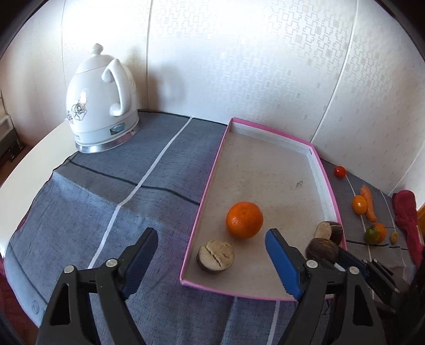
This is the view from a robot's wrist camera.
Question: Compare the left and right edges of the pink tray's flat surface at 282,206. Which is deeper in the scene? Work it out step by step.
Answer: Normal (right, down, forward): x=0.14, y=-0.71, z=-0.69
Result: The right edge.

